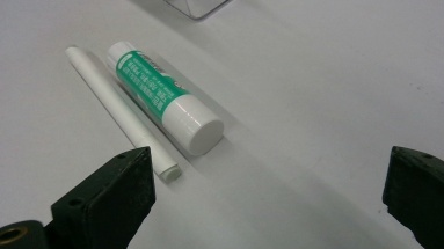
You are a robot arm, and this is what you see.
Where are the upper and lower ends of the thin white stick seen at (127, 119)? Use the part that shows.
(68, 48) and (176, 178)

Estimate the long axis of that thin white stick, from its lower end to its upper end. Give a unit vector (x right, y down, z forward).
(-0.63, -0.58, 0.51)

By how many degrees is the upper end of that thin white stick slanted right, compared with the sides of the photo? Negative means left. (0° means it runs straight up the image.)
-40

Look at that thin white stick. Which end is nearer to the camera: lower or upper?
The lower end

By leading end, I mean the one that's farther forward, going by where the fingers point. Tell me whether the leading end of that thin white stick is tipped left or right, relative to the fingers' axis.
Left

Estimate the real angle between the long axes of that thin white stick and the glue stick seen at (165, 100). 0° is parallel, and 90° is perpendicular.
3°

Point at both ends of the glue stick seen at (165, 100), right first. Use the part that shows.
(212, 146) and (111, 47)

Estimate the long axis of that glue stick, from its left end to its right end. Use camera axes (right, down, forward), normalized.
(0.66, 0.59, -0.47)

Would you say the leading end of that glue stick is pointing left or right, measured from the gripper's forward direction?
Left

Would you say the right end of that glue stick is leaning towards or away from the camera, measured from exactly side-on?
Towards the camera

